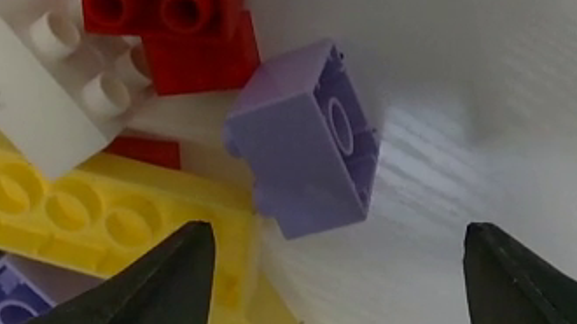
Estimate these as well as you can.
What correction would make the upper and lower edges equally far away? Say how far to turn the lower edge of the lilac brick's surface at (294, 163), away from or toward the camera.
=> Turn it toward the camera by 30 degrees
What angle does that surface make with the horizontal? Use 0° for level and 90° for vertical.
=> 2 degrees
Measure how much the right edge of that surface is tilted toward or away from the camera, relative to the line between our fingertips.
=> Toward by 6 degrees
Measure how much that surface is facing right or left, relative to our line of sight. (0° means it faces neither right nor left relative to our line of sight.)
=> Left by 11 degrees
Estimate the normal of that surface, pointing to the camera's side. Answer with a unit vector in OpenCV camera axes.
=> [-0.17, 0.48, -0.86]
